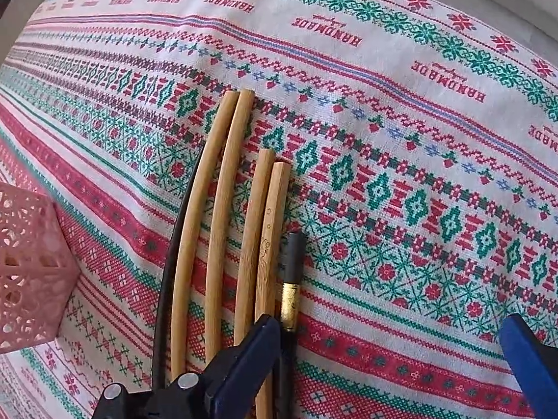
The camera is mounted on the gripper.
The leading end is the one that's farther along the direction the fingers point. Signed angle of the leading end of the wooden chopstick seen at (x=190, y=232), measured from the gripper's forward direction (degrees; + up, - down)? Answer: 70
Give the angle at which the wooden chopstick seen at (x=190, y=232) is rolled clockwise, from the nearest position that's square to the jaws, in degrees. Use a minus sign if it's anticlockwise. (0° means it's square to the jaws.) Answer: 11
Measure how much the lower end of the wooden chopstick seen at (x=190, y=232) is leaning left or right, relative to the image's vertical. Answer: left by 11°
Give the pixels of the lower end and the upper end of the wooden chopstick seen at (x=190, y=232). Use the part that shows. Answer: (x=178, y=380) and (x=233, y=90)
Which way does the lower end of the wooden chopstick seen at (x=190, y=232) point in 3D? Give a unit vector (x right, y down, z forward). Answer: (-0.22, 0.97, -0.11)
